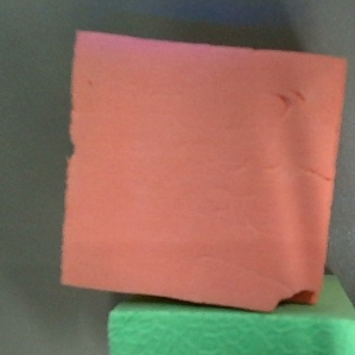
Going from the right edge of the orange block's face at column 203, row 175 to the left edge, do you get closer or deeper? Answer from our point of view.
Deeper
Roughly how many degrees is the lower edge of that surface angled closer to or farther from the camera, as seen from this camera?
Closer to the camera by 3 degrees
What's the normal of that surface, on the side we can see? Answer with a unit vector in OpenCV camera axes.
(-0.25, -0.04, -0.97)
